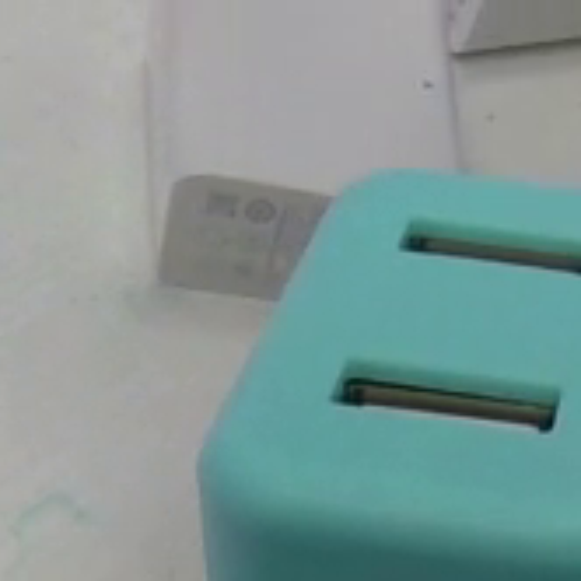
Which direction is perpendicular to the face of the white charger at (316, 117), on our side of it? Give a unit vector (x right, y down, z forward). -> x=0.15, y=-0.64, z=-0.75
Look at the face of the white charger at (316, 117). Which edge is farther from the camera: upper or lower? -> upper
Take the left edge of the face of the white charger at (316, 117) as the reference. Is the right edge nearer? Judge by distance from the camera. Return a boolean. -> false
